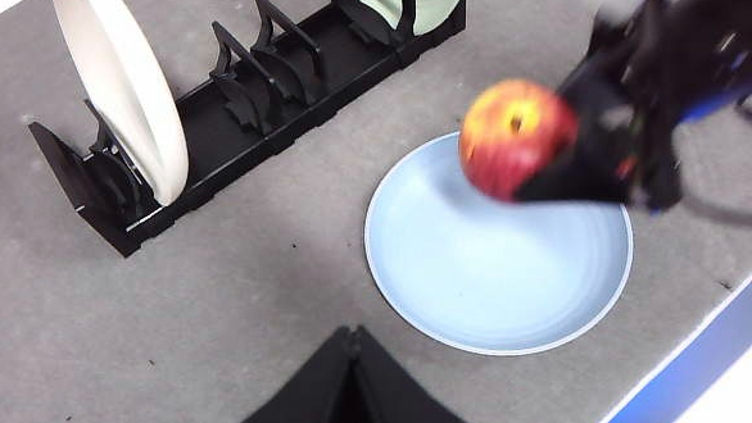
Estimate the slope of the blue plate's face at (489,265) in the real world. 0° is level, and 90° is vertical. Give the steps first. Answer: Normal (right, down, forward): [-0.12, -0.51, -0.85]
Up: [-0.12, -0.51, -0.85]
Result: 0°
